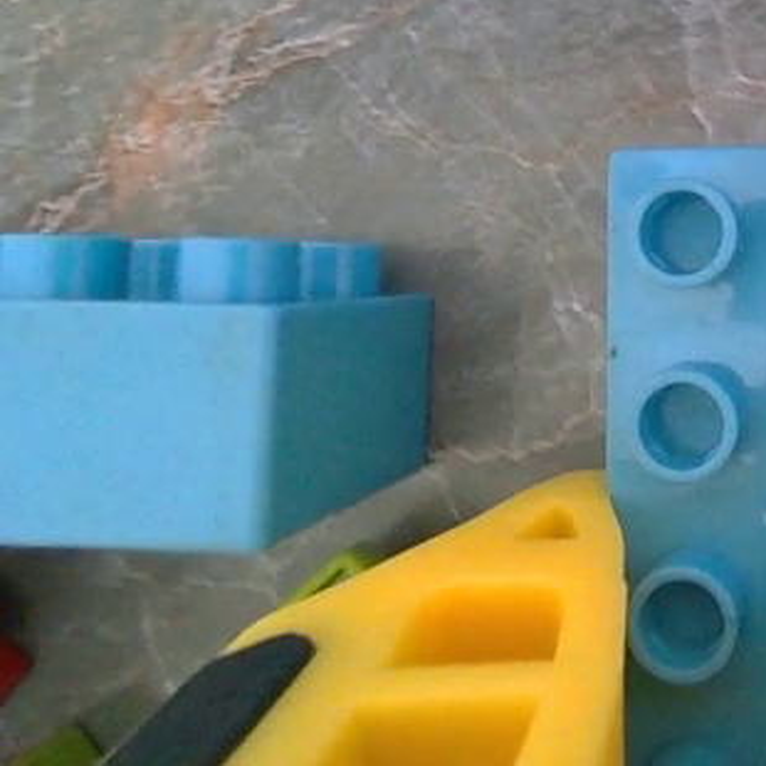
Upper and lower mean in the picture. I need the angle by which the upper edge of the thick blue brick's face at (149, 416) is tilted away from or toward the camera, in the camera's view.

7° toward the camera

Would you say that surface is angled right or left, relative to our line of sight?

left

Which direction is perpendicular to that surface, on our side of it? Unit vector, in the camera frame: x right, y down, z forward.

[-0.41, 0.09, -0.91]

